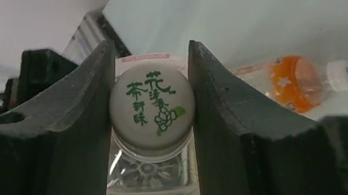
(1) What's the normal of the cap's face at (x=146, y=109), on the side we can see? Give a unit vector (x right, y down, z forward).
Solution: [-0.11, -0.22, -0.97]
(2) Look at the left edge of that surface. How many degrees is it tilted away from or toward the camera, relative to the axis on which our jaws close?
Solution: 9° away from the camera.
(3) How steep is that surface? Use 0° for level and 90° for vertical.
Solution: 38°.
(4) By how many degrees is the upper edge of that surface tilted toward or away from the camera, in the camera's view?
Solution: 11° away from the camera.
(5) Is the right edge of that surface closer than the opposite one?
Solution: Yes.
